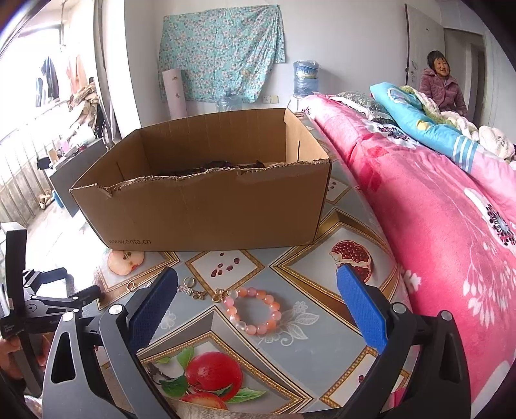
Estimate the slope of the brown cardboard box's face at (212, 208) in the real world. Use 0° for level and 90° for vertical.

89°

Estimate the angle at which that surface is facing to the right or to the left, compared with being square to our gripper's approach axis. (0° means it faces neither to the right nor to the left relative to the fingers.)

right by 3°

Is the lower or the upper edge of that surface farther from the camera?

lower

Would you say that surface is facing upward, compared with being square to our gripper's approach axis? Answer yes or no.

no

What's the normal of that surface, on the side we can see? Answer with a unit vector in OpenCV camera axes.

(0.05, 0.68, -0.74)

